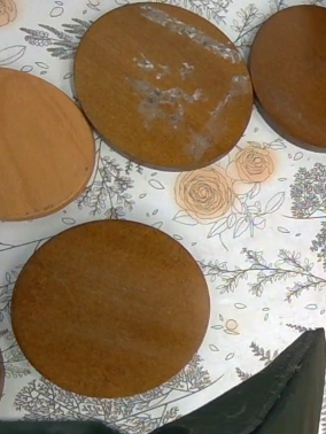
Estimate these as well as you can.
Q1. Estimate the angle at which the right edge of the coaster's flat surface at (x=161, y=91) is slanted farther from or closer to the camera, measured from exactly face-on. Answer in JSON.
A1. {"direction": "farther", "degrees": 3}

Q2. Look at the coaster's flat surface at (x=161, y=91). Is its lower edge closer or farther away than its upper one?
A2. closer

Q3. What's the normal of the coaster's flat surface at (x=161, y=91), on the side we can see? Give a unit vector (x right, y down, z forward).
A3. [0.04, -0.17, -0.98]

